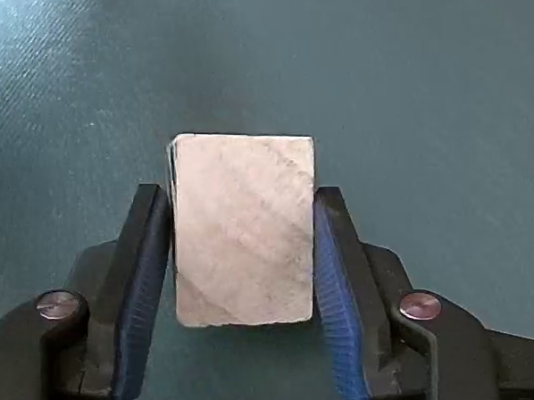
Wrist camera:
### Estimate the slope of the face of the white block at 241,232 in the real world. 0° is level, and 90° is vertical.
35 deg

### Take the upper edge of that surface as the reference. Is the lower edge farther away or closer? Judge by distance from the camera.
Farther away

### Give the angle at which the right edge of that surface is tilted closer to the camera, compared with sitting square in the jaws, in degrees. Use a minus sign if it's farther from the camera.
-2

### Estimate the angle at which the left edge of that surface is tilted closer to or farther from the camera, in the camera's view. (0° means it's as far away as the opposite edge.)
3 deg closer

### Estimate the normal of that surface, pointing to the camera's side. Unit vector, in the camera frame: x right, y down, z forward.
(0.10, 0.12, -0.99)

